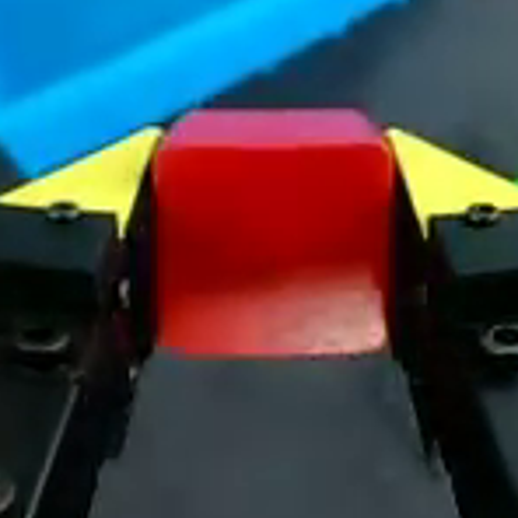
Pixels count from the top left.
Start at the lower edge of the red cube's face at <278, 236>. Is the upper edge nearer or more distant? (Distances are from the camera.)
nearer
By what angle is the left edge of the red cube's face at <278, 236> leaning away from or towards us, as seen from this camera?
2° towards
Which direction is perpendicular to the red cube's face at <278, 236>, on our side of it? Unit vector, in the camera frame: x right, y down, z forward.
[0.00, 0.29, -0.96]
